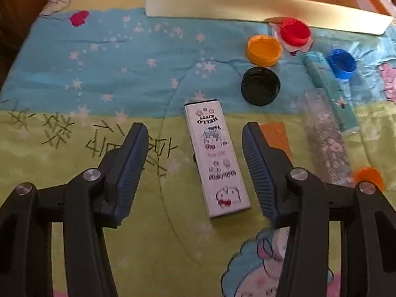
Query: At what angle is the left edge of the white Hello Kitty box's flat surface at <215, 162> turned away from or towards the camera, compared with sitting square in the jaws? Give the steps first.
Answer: Normal (right, down, forward): x=0.06, y=-0.34, z=-0.94
Line between the fingertips: x=1.00, y=0.00, z=0.02
Result: Towards by 2 deg
